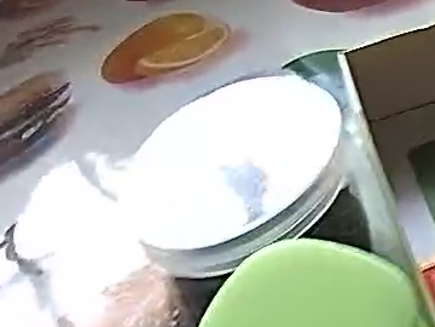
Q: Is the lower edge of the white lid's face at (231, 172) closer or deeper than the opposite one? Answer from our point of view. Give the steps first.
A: Normal (right, down, forward): [-0.36, -0.71, -0.60]
Result: Closer
